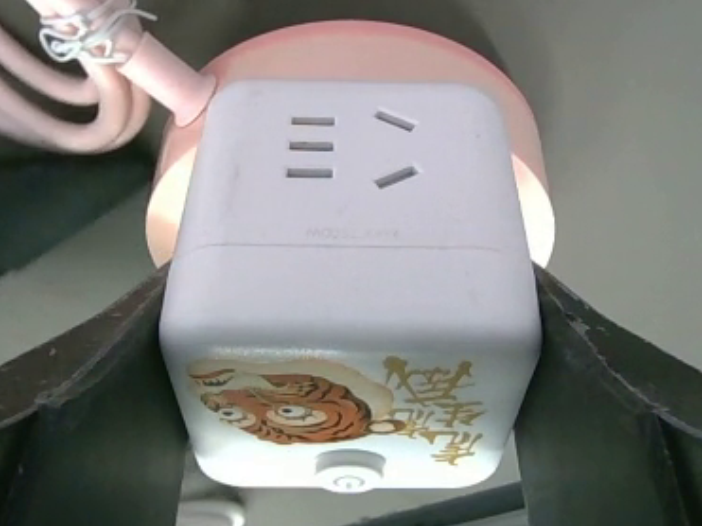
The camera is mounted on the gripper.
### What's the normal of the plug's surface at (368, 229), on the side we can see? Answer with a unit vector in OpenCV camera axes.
[-0.01, -0.57, -0.82]

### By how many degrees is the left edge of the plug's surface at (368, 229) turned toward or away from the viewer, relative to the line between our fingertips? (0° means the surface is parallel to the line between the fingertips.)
0°

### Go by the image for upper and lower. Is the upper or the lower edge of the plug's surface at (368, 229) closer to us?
lower

